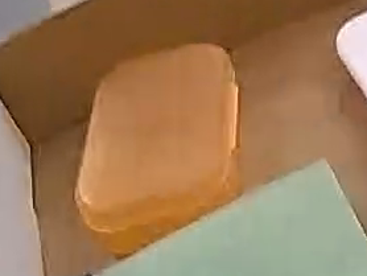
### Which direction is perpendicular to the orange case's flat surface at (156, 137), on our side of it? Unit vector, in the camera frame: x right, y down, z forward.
(-0.27, -0.71, -0.65)

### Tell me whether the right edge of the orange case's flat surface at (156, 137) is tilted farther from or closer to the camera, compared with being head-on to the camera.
Closer

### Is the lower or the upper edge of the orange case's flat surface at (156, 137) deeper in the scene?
The upper edge

